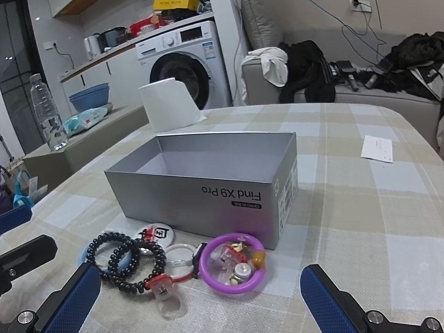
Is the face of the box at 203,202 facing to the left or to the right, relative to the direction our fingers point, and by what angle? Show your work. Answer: Normal (right, down, forward): x=-0.39, y=0.48, z=-0.79
Fingers: x=-0.08, y=-0.13, z=0.99
Result: 29 degrees left
